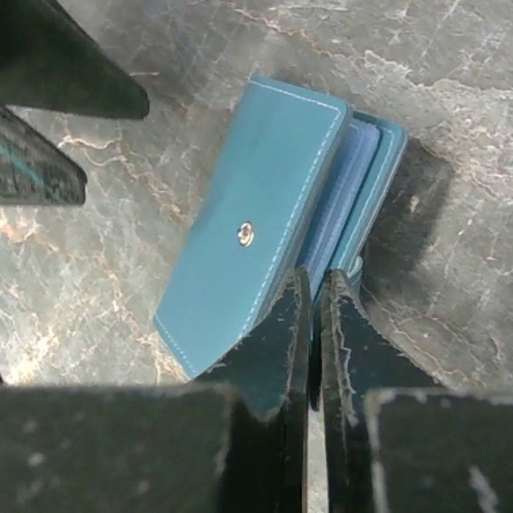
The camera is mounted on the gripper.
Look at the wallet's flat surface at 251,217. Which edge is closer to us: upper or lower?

lower

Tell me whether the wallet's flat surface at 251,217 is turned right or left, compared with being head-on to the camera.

left

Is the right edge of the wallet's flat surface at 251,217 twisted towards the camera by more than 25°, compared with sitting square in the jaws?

yep

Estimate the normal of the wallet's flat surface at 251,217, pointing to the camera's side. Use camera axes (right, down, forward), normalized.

(-0.81, -0.21, -0.55)

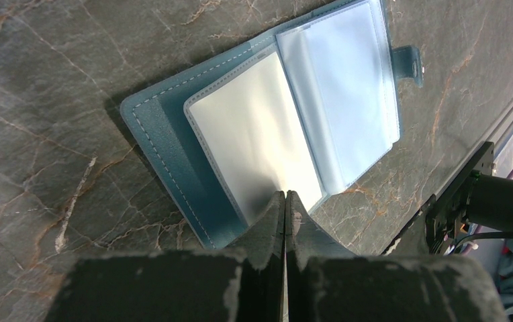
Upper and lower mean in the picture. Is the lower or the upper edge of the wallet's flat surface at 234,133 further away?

lower

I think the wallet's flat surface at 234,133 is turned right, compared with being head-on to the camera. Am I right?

yep

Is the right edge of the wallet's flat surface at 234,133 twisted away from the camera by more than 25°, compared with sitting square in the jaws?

yep

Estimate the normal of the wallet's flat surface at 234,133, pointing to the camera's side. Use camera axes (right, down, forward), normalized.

(0.52, 0.21, -0.83)

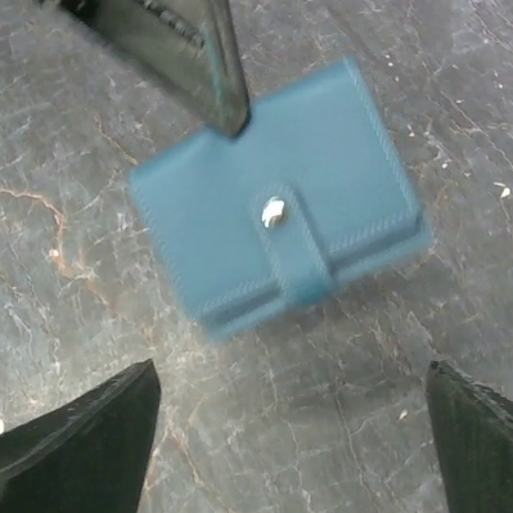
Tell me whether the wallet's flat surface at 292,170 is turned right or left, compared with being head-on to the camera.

left

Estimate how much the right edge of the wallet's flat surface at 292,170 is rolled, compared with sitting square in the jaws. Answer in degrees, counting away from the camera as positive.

-7

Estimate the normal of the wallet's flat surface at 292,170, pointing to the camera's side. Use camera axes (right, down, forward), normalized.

(-0.20, -0.03, -0.98)

